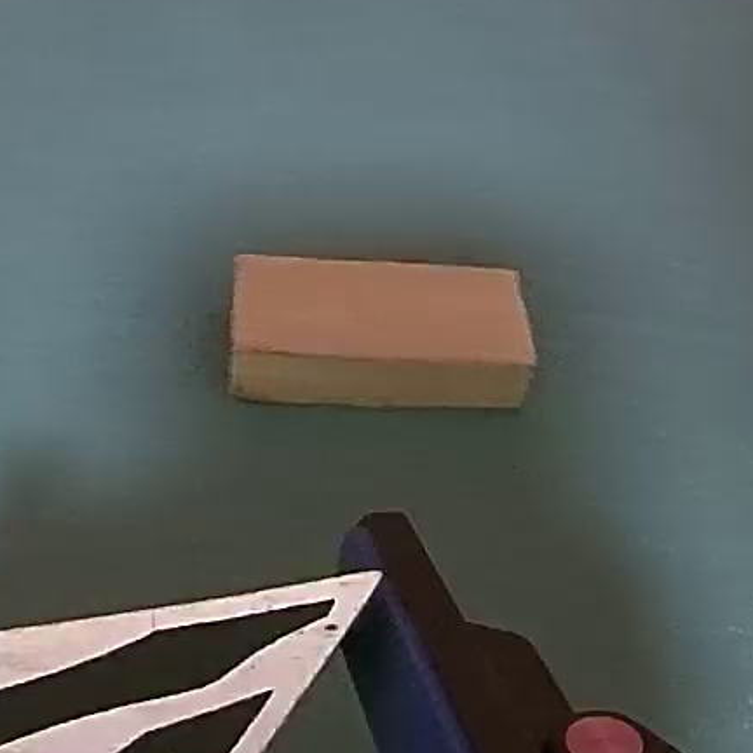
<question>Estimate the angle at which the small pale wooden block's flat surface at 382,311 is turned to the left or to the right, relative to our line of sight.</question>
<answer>right by 10°</answer>
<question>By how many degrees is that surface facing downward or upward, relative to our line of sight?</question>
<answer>up by 42°</answer>
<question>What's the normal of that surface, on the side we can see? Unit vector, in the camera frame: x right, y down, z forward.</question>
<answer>x=0.13, y=-0.62, z=-0.77</answer>
